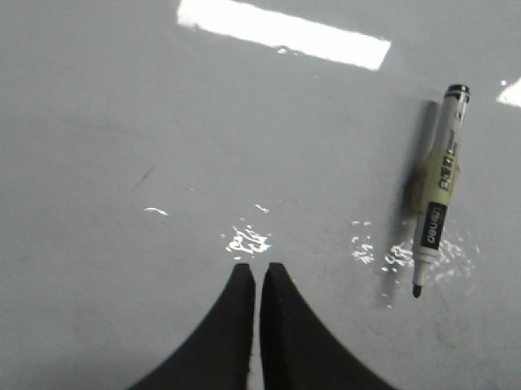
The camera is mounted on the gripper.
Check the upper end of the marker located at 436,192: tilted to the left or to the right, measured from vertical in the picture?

to the right

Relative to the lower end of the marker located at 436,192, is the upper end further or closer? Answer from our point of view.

further

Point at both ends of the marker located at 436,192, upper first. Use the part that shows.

459,84 and 415,297

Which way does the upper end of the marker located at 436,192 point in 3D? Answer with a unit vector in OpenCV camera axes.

[0.25, -0.96, 0.08]

